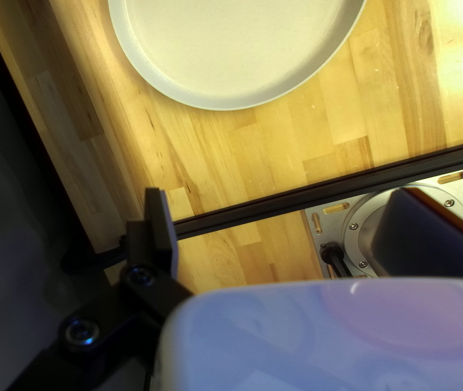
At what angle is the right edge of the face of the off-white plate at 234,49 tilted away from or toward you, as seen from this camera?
5 deg away
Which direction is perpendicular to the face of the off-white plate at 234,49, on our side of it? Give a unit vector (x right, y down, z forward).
(0.07, 0.39, -0.92)
